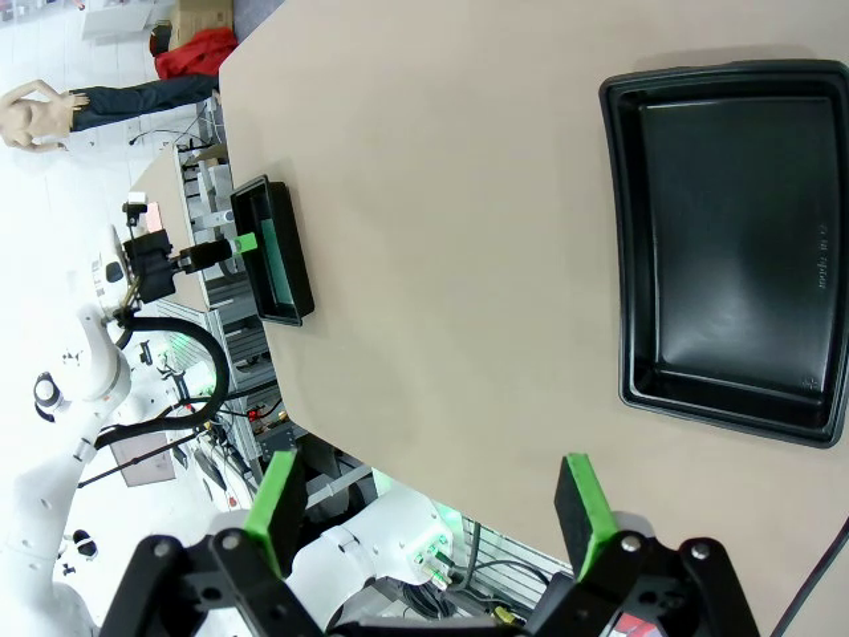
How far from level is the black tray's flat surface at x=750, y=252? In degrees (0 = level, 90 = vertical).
0 degrees
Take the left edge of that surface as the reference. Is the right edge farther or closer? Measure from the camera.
Closer
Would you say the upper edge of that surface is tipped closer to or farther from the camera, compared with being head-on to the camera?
Closer to the camera
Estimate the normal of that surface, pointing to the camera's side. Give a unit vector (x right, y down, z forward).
x=-0.72, y=0.29, z=-0.63
